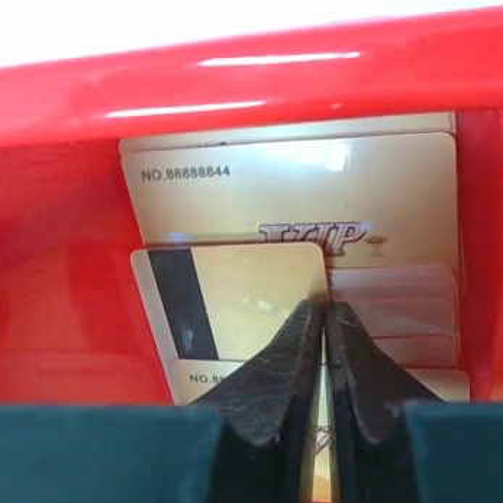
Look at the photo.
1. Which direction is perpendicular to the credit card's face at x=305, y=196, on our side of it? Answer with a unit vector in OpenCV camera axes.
x=-0.33, y=0.42, z=-0.85
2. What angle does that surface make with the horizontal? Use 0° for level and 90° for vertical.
3°
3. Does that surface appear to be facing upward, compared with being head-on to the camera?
no
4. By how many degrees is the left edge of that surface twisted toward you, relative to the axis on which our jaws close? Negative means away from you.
-12
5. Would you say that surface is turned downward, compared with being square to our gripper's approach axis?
no
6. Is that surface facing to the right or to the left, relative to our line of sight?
to the left
